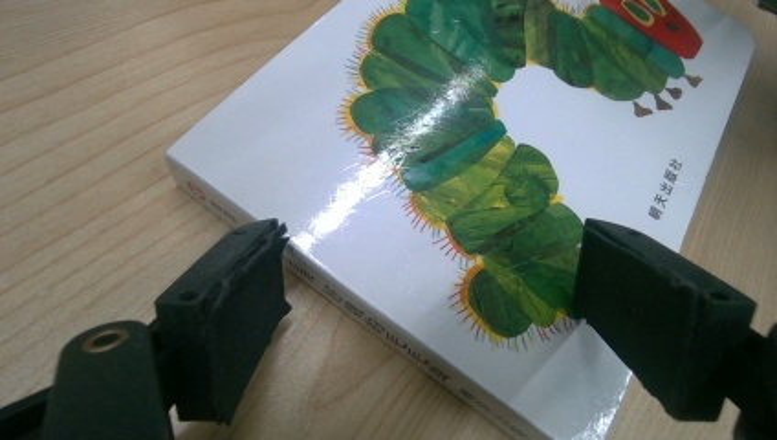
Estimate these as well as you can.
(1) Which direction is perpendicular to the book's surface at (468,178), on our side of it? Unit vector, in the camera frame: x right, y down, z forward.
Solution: x=0.21, y=-0.40, z=-0.89
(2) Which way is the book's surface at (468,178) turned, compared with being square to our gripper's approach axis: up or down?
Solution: Up
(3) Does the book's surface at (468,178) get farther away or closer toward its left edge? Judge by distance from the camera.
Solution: Closer
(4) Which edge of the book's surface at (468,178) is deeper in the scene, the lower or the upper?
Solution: The upper edge
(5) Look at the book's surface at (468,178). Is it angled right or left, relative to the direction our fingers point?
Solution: Right
